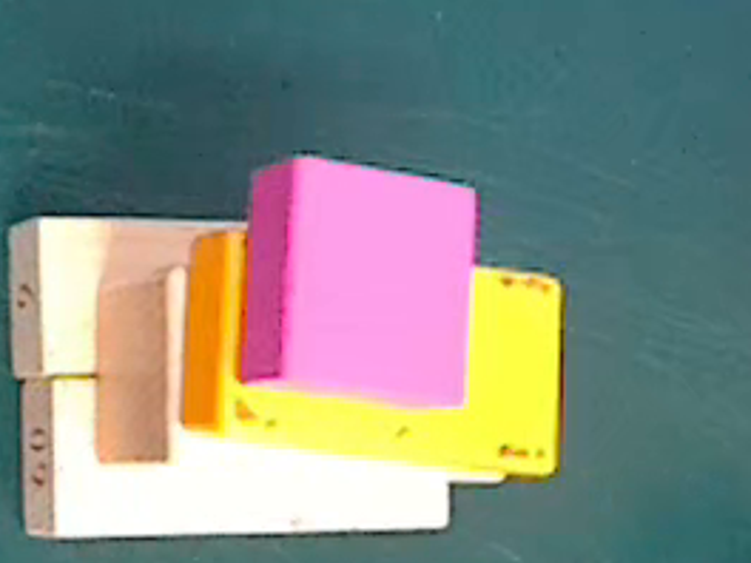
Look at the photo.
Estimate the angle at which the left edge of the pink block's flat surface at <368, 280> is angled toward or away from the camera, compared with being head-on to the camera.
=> toward the camera by 31°
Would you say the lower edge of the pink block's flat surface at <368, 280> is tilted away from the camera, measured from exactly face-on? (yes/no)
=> no
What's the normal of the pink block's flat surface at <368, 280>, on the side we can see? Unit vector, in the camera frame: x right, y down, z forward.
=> (0.51, -0.21, -0.83)
